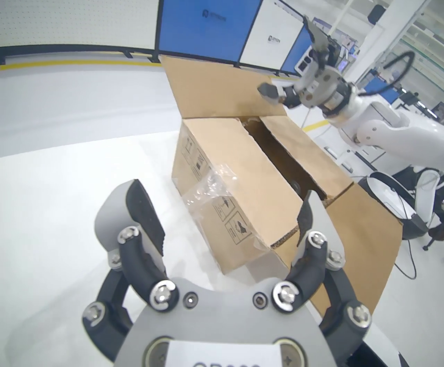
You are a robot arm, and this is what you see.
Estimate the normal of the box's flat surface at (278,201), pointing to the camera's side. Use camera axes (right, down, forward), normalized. x=0.30, y=-0.58, z=-0.76
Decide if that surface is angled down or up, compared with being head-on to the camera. up
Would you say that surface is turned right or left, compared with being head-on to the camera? right
